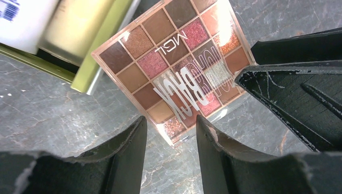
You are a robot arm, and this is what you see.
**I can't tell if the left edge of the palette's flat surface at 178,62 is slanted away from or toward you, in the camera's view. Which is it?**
toward

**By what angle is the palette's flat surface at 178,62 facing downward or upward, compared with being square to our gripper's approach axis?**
29° up

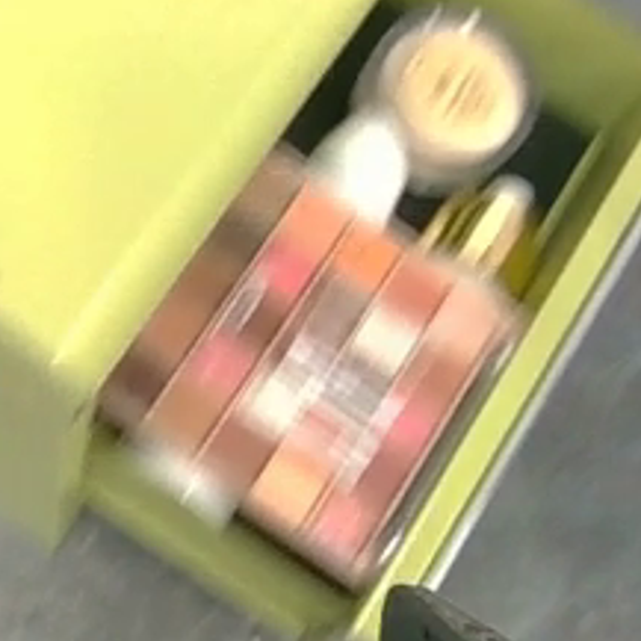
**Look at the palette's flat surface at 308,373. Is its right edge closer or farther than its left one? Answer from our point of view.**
farther

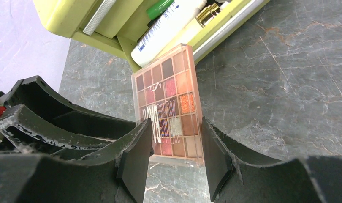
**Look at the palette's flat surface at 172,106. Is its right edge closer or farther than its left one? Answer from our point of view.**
closer

